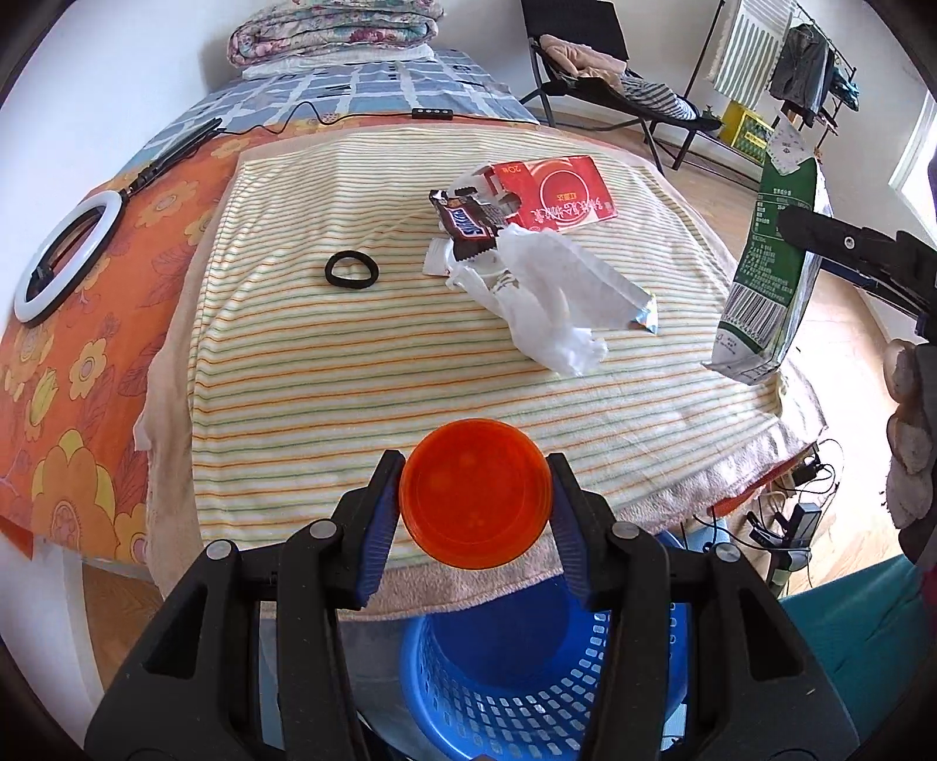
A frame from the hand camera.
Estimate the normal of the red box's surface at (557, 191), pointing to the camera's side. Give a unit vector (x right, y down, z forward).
[0.39, -0.04, -0.92]
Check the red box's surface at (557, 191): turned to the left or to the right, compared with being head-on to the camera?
to the right
